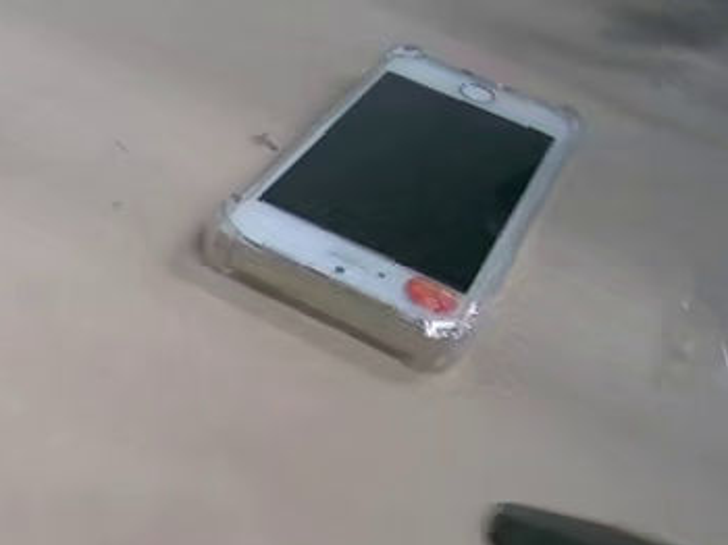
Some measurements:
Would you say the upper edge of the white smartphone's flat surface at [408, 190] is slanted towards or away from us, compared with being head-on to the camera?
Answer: Away
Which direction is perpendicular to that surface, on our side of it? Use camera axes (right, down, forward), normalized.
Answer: [0.32, -0.77, -0.55]
